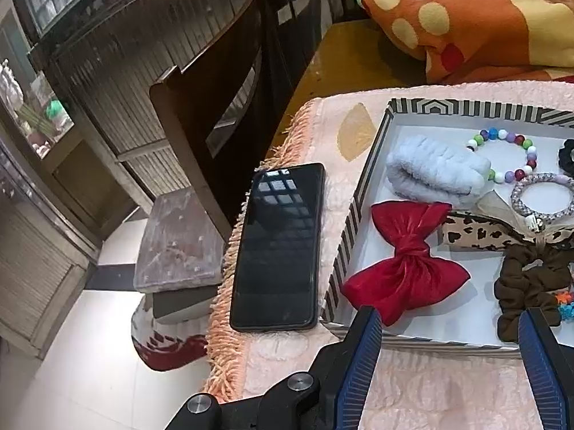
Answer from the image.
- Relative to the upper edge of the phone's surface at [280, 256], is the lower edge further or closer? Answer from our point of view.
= Closer.
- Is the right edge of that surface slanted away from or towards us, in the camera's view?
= Towards us.
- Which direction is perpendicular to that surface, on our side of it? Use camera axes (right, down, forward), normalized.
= x=-0.36, y=-0.56, z=-0.74
